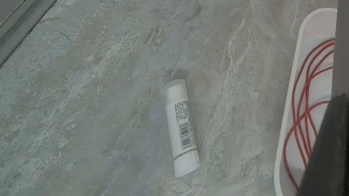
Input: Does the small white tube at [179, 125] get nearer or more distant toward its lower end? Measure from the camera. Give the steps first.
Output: Ends: lower [187, 173]; upper [172, 80]
Axis, upper to lower (right, down, forward): [0.24, 0.92, -0.30]
Result: Nearer
